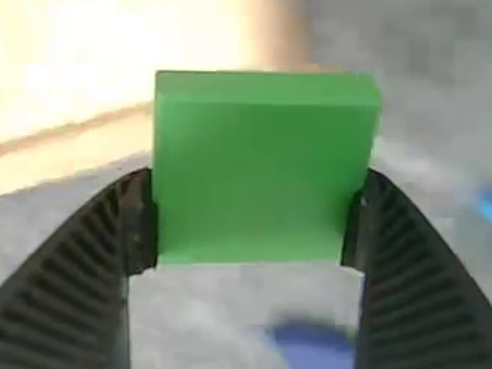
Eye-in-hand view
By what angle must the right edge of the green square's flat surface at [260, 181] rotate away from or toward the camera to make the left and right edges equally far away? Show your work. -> Normal (right, down, forward): (0.04, 0.62, -0.78)
Result: Turn it 4 degrees toward the camera.
